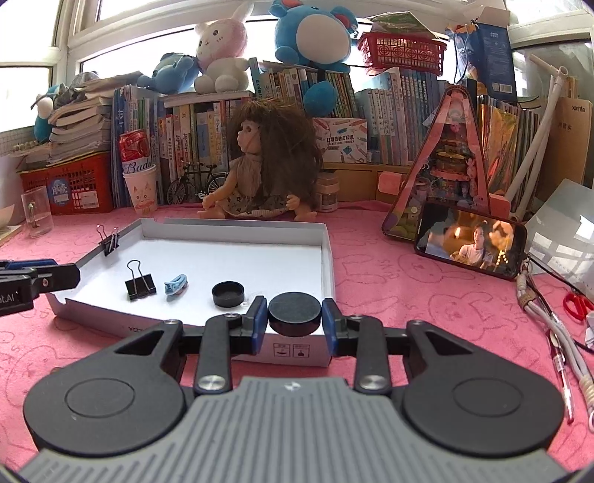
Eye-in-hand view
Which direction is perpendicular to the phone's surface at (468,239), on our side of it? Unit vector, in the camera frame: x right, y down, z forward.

x=-0.55, y=-0.02, z=-0.84

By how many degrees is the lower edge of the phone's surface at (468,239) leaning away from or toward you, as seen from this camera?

1° toward.

